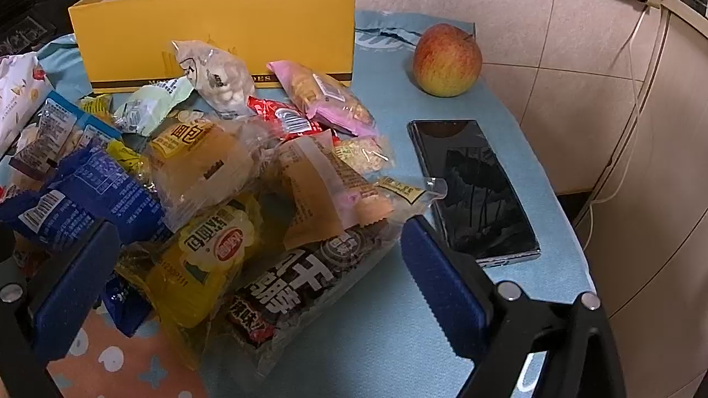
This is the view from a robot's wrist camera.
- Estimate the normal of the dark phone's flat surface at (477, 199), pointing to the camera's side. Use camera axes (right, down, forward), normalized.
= x=0.04, y=-0.68, z=-0.73
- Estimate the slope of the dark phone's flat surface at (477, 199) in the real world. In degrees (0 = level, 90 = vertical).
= 4 degrees.
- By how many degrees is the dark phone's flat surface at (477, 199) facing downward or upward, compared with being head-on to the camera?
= 45 degrees upward.
